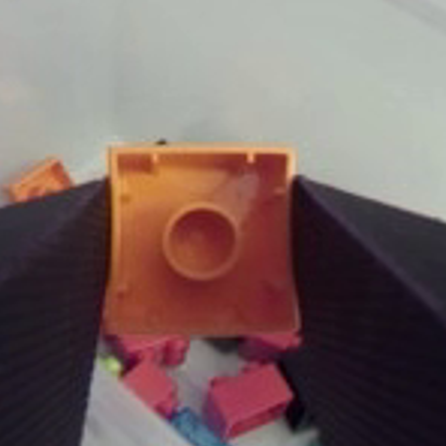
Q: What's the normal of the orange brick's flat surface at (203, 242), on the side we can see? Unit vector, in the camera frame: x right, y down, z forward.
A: [0.02, 0.13, -0.99]
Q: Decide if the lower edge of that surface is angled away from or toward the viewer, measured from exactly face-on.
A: Away.
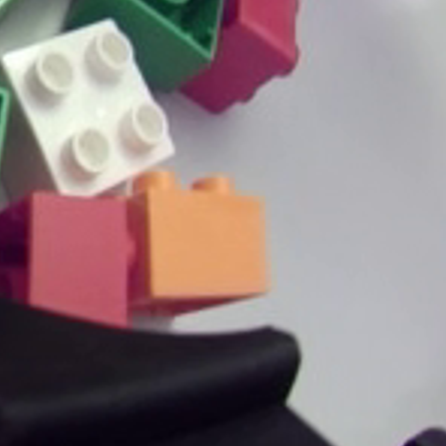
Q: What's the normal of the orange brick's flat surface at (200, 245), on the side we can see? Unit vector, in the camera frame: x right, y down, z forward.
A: [0.67, -0.23, -0.70]
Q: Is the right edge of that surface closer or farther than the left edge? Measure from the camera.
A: Farther.
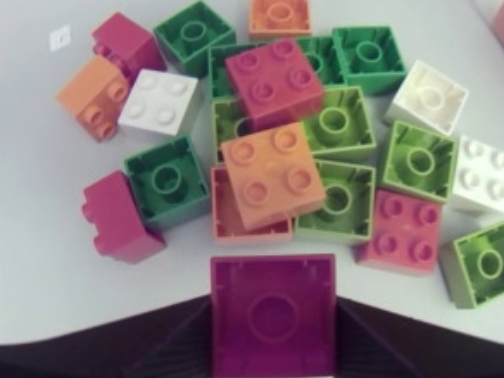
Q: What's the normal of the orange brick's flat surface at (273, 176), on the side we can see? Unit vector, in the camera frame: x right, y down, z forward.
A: [-0.07, -0.32, -0.94]
